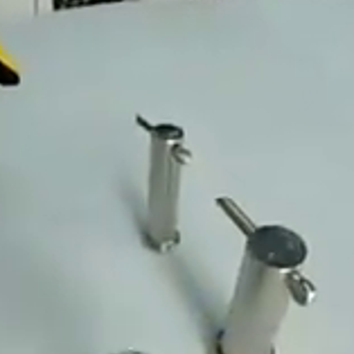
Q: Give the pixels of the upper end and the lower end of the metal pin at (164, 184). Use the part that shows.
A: (168, 117) and (159, 251)
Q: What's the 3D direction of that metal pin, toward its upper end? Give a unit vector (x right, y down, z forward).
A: (0.07, -0.79, -0.61)
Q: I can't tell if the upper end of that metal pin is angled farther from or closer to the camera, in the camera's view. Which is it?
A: closer
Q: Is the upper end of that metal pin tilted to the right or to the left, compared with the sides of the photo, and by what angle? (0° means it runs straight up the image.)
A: right by 4°
